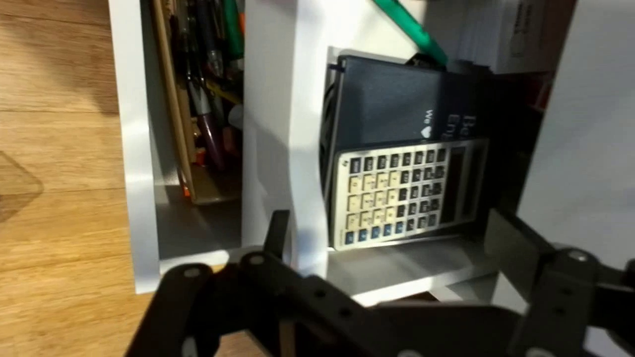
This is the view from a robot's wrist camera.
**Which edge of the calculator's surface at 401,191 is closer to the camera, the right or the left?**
Left.

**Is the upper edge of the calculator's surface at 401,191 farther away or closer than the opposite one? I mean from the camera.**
Closer.

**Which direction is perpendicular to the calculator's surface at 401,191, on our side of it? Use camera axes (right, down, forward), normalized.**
(0.44, 0.30, -0.84)

